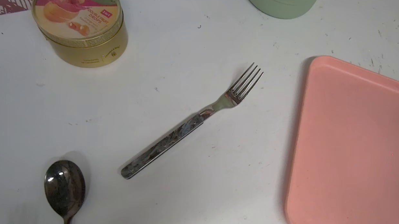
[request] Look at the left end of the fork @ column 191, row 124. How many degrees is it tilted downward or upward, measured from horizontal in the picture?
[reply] 36° downward
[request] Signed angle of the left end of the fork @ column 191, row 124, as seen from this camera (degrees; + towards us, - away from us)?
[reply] 27
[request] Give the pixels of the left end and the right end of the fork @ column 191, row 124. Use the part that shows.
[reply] column 121, row 175 and column 263, row 73
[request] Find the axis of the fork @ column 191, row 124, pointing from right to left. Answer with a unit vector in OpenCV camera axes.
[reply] x=-0.75, y=0.48, z=-0.46
